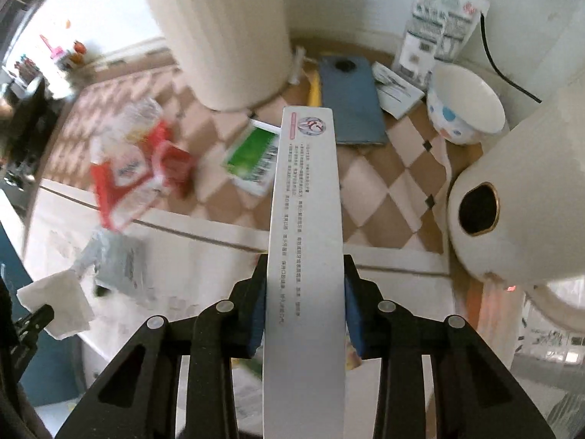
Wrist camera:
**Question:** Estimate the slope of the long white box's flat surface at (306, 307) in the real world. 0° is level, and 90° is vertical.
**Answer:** 14 degrees

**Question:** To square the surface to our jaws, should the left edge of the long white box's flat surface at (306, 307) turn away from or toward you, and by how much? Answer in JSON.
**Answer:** {"turn": "away", "degrees": 3}

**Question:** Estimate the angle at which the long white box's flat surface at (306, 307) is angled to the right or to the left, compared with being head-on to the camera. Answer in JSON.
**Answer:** {"direction": "right", "degrees": 3}

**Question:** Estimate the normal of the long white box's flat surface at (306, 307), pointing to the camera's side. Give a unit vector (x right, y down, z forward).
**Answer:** [0.00, -0.43, -0.90]

